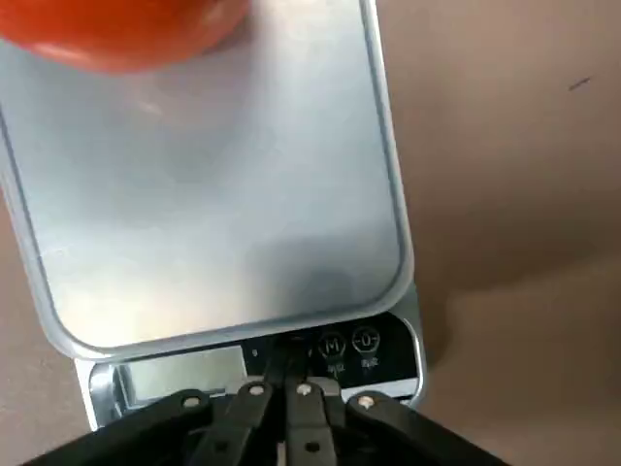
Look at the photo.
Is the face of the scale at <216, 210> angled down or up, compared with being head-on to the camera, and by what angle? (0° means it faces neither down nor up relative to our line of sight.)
1° down.
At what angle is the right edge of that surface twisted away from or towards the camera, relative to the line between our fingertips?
2° away.
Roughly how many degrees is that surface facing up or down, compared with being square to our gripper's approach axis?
2° up.
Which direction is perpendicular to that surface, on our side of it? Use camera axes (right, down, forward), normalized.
(0.01, 0.07, -1.00)
